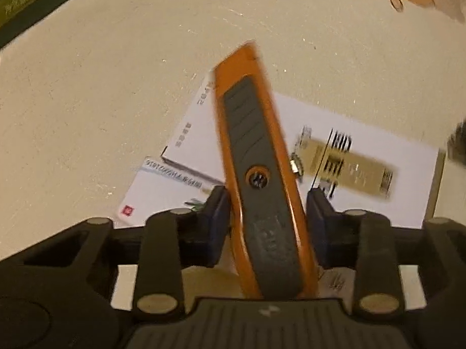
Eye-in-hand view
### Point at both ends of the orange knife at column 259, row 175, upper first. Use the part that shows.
column 232, row 46 and column 287, row 302

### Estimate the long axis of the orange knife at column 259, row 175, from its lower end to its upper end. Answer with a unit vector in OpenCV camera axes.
(-0.15, -0.88, 0.44)

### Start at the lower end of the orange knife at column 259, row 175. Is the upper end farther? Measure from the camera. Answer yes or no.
yes

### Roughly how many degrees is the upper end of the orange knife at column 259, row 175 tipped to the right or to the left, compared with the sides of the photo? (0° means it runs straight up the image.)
12 degrees left

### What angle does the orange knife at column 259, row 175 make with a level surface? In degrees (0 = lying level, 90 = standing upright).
7 degrees

